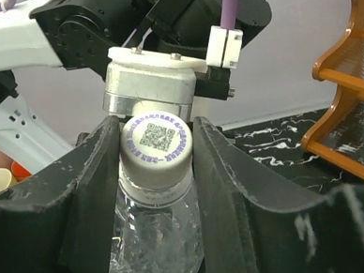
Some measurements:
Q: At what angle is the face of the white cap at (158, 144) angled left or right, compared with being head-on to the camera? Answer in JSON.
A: {"direction": "right", "degrees": 4}
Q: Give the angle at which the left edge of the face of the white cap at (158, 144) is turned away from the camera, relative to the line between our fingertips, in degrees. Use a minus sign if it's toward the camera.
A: -4
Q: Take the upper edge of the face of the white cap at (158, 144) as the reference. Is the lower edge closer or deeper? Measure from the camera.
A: Closer.
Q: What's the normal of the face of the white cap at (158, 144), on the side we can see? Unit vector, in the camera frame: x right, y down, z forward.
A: (0.11, -0.52, -0.85)
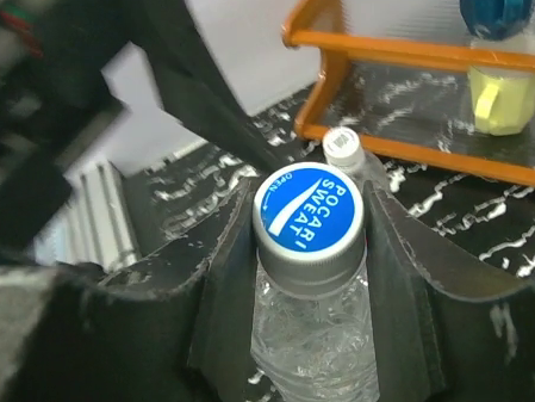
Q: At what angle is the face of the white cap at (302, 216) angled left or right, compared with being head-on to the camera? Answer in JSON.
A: {"direction": "left", "degrees": 5}
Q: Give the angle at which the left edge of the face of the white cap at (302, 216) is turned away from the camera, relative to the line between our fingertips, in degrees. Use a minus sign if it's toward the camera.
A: 2
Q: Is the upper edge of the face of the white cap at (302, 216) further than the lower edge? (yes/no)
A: Yes.
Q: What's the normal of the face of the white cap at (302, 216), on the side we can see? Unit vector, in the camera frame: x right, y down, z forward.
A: (-0.14, -0.42, -0.89)
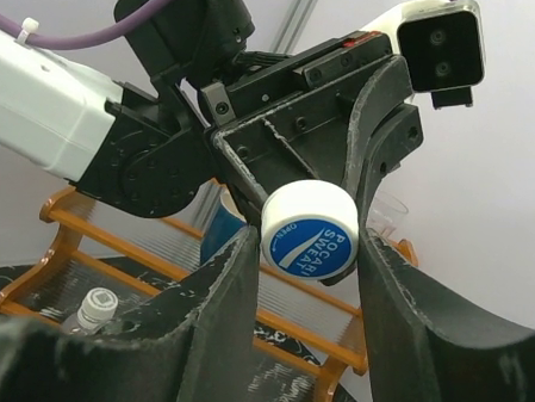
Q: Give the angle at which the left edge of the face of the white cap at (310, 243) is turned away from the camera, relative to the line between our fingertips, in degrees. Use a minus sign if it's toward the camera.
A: 0
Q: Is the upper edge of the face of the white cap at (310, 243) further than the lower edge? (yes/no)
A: No.
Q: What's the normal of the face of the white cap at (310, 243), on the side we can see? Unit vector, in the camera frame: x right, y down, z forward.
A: (-0.07, 0.60, -0.80)
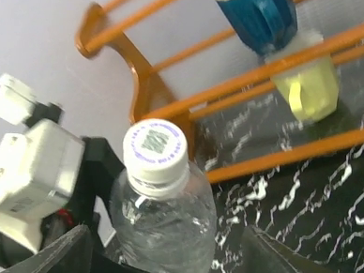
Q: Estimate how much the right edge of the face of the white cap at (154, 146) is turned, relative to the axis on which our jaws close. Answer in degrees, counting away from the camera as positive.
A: 6
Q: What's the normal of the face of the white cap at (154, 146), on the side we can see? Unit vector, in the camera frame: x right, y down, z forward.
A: (0.13, -0.51, -0.85)
